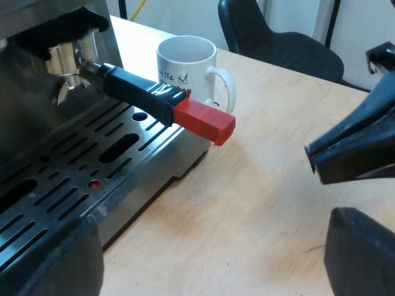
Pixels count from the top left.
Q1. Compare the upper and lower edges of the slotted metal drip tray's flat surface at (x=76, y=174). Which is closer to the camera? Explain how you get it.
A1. Normal (right, down, forward): [0.01, -0.76, -0.65]
Result: Lower.

